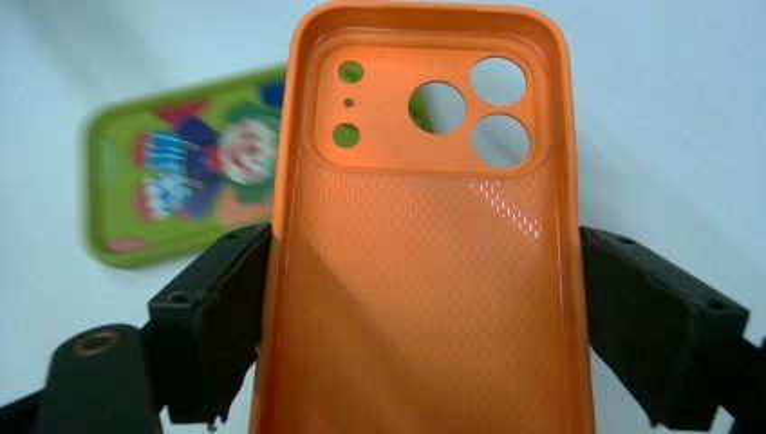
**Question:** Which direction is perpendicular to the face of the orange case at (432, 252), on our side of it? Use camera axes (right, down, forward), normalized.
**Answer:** (-0.02, -0.23, -0.97)

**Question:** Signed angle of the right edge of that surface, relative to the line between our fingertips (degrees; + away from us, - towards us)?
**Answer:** -1

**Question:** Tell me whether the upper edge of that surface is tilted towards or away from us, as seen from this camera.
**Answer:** Away from us

